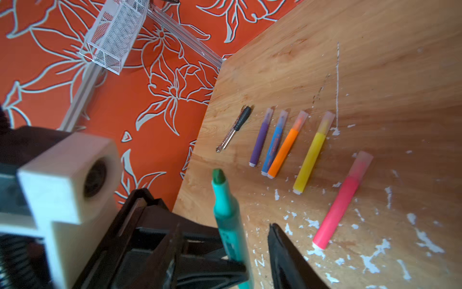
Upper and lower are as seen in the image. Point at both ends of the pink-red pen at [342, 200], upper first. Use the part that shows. [367, 153] and [318, 246]
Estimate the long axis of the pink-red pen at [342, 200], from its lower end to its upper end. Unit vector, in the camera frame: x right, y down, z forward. x=0.47, y=-0.88, z=-0.04
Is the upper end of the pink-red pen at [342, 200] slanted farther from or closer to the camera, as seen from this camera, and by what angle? 0°
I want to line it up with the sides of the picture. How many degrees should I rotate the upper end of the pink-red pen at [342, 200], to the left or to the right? turn it to the left by 28°
